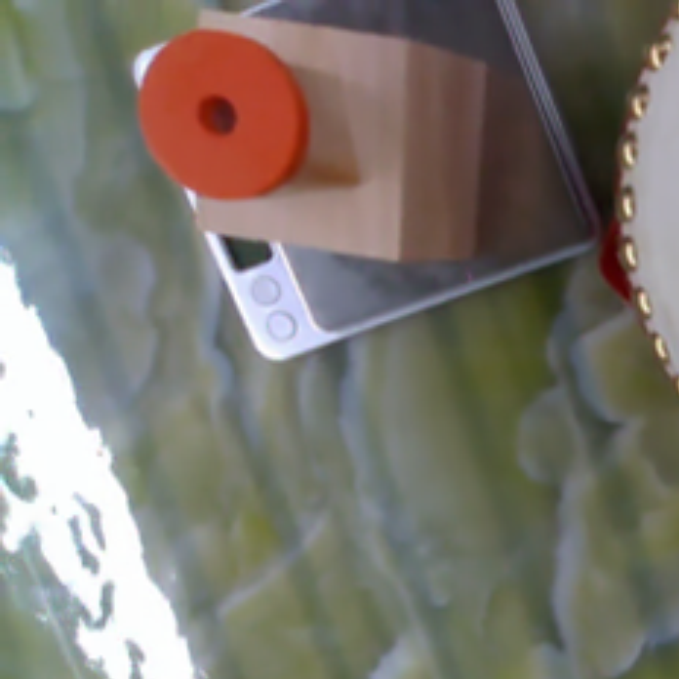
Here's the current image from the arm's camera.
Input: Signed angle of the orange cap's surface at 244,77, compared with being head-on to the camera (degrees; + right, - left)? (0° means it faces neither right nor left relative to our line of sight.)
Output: -27
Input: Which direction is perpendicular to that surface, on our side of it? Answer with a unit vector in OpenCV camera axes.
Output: [-0.41, 0.10, -0.91]
